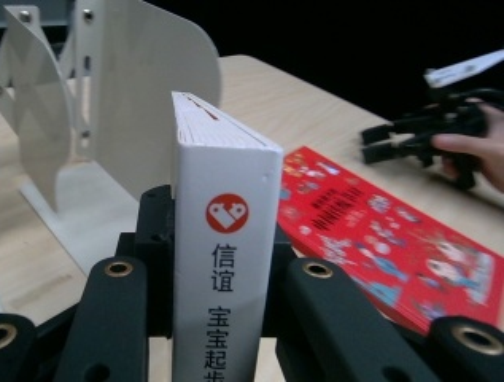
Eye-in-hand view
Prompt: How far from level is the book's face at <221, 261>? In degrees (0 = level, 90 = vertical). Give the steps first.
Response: Normal (right, down, forward): x=0.22, y=0.31, z=-0.92
Up: x=0.29, y=-0.78, z=-0.56
Result: 70°

